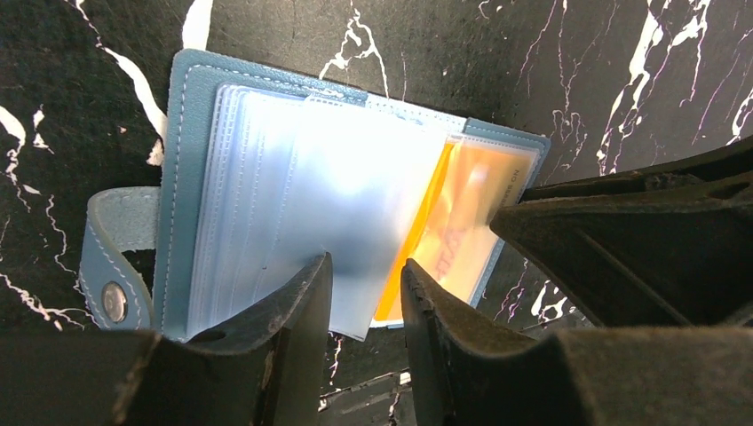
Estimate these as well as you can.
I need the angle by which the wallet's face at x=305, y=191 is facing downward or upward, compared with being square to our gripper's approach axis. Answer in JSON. {"direction": "up", "degrees": 23}
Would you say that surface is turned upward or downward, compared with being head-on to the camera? down
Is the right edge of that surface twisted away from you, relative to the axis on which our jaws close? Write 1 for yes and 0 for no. 1
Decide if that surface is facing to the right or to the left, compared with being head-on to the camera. right
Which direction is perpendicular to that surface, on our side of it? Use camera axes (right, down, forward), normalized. (0.44, 0.41, -0.80)
